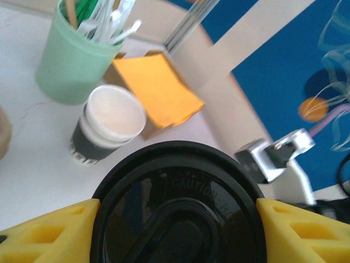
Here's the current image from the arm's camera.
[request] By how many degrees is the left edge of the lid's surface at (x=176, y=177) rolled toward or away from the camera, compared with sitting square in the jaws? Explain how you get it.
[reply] Normal (right, down, forward): (-0.01, -0.32, -0.95)
Line between the fingertips: (1.00, -0.02, -0.02)
Result: Toward by 1°
